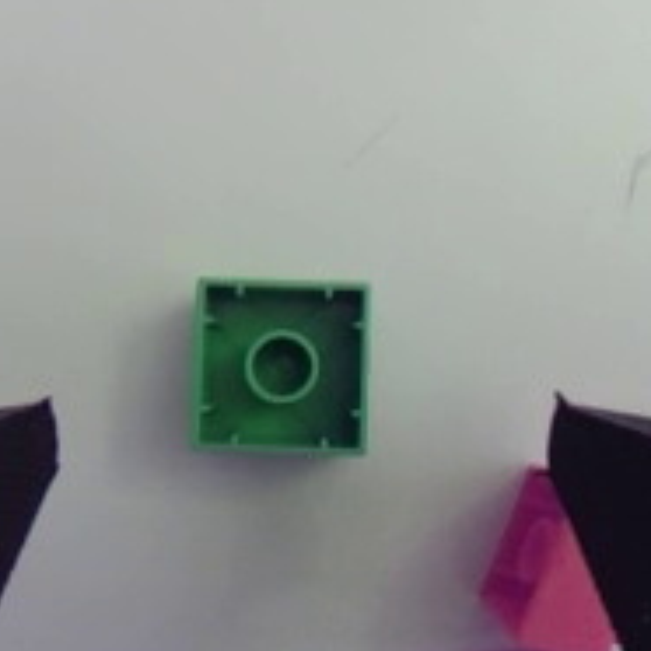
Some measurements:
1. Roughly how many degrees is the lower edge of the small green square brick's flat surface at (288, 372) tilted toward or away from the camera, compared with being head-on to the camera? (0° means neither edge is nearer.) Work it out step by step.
Normal (right, down, forward): x=-0.04, y=-0.07, z=-1.00
Result: Toward the camera by 1°.
